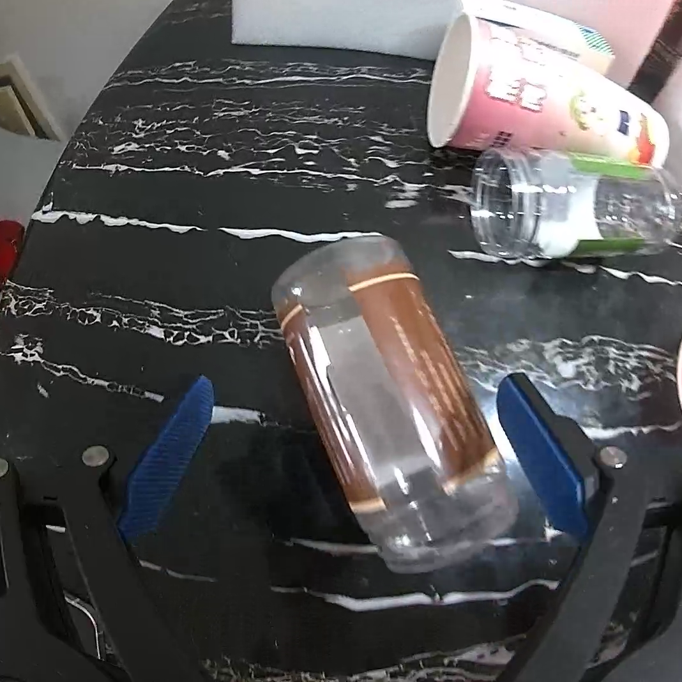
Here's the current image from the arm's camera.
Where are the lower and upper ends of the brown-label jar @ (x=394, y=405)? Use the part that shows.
(x=460, y=562) and (x=328, y=243)
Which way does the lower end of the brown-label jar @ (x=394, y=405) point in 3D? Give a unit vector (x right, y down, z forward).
(0.35, 0.91, -0.21)
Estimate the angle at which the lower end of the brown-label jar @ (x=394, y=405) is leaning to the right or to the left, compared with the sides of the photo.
22° right
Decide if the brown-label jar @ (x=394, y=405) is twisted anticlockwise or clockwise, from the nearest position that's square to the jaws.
anticlockwise
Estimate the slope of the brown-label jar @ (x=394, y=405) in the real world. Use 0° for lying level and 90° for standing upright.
1°
